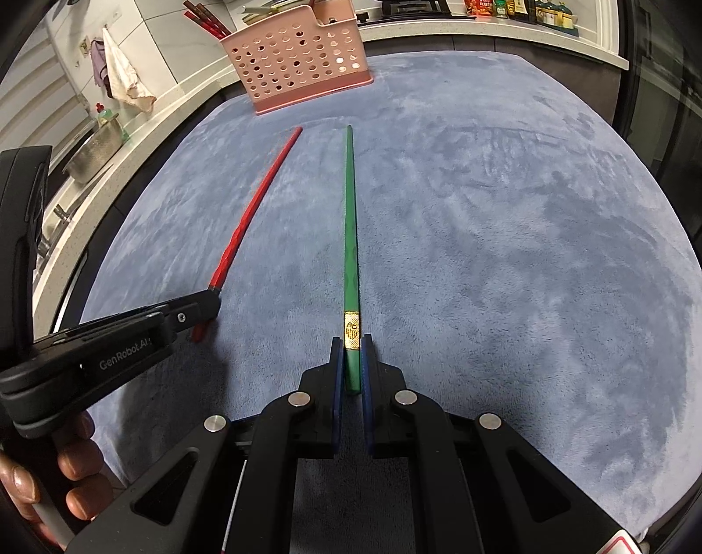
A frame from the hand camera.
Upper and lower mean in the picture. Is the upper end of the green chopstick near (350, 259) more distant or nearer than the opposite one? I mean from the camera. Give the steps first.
Ends: upper (349, 125); lower (353, 393)
Axis, lower to upper (right, down, forward): x=-0.01, y=-0.84, z=0.54
Result: More distant
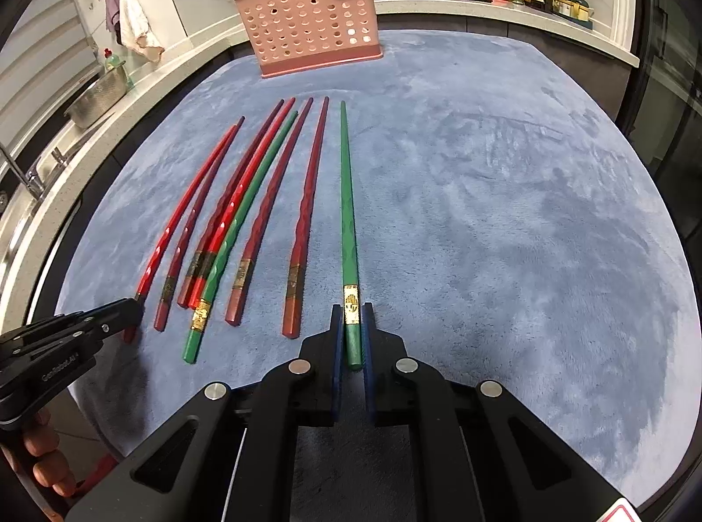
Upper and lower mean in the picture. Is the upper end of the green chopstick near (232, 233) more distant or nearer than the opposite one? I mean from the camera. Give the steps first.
Ends: upper (296, 110); lower (187, 362)
Axis, lower to upper (right, down, forward): x=0.15, y=-0.87, z=0.47
Result: More distant
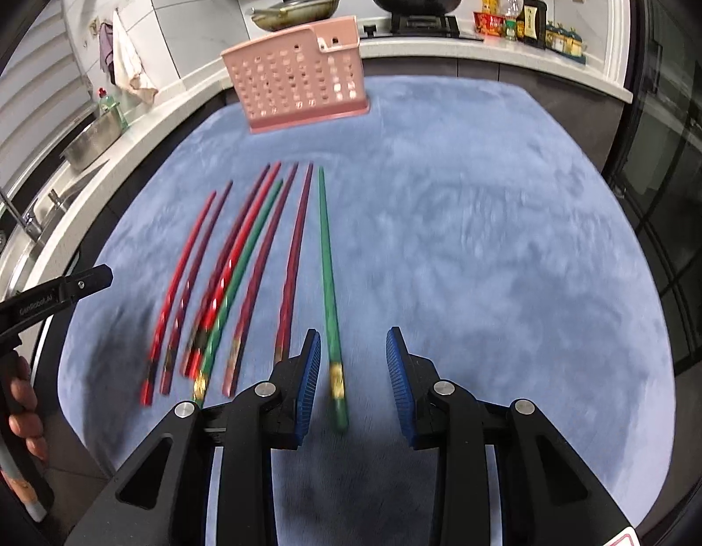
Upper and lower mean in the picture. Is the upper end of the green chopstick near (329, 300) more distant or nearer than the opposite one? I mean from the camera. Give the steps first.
Ends: upper (321, 167); lower (342, 431)
Axis, lower to upper (right, down, forward): x=-0.11, y=-0.82, z=0.57
Result: More distant
